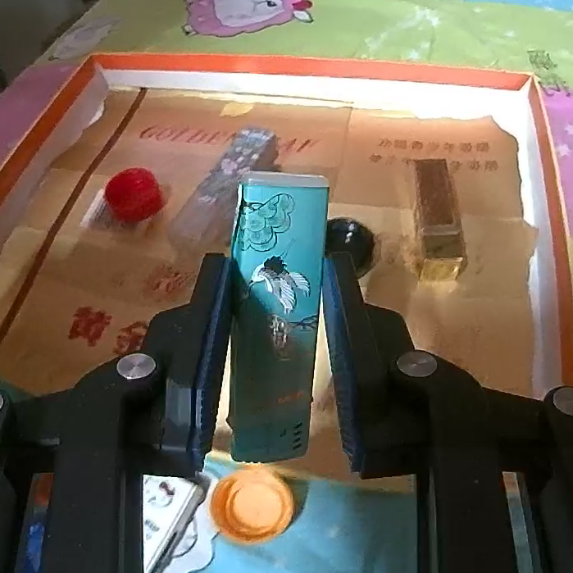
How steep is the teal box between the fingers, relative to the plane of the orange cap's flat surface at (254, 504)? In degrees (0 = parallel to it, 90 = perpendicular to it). 16 degrees
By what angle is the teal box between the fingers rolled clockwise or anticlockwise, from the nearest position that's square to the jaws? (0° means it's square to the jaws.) 5 degrees clockwise
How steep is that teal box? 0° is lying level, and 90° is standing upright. 29 degrees
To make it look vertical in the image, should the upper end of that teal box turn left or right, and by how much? turn it 4 degrees left
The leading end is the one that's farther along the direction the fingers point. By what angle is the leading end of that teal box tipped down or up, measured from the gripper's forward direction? 57 degrees up
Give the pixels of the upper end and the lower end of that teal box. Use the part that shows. (286, 173) and (265, 461)
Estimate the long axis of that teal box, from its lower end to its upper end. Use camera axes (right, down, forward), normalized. x=0.07, y=-1.00, z=0.03
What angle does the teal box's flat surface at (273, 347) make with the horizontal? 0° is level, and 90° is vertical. 33 degrees
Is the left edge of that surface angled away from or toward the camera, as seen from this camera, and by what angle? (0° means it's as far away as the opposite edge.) 7 degrees toward
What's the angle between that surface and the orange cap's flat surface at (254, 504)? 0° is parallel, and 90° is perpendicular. 26 degrees
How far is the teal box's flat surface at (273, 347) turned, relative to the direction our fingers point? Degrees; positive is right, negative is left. 9
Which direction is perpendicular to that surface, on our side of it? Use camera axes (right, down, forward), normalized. x=0.15, y=-0.01, z=-0.99
